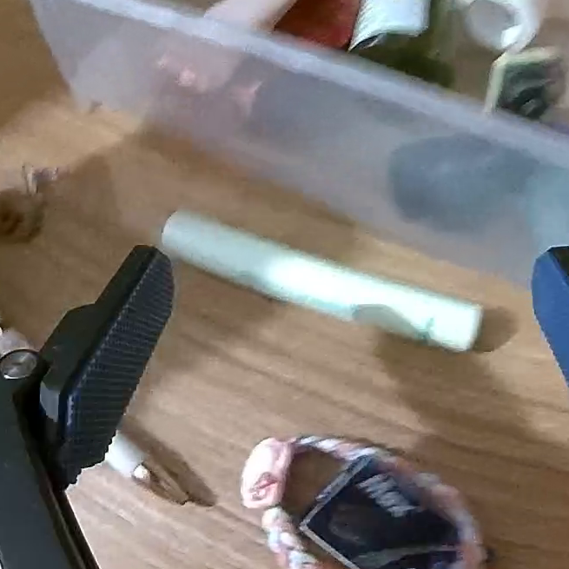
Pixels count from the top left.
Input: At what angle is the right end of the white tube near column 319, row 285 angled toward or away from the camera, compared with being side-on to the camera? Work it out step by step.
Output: Ends: right column 478, row 332; left column 164, row 227
Axis, left to right (right, down, forward): x=0.90, y=0.32, z=-0.30
Result: 15 degrees toward.
